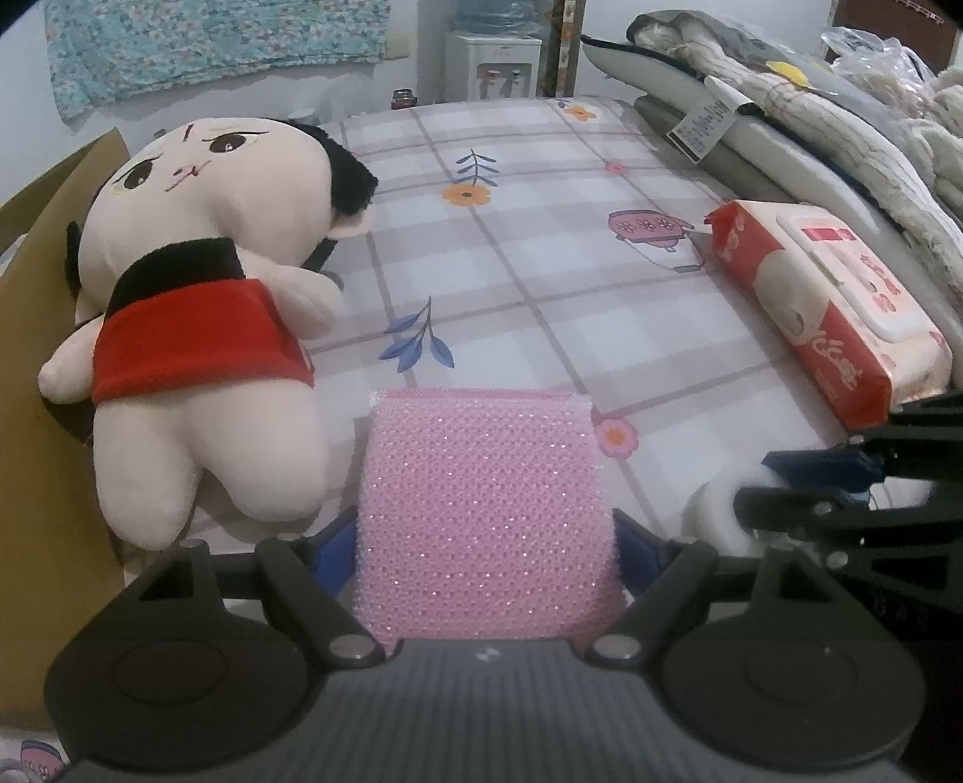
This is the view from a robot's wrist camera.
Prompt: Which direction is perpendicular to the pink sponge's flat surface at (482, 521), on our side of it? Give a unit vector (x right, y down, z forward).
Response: x=0.04, y=-0.56, z=-0.83

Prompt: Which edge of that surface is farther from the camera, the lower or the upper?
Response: The upper edge.

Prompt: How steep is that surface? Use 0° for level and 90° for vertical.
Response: 1 degree.

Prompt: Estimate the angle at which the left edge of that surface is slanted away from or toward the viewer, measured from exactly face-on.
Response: Toward the viewer by 3 degrees.

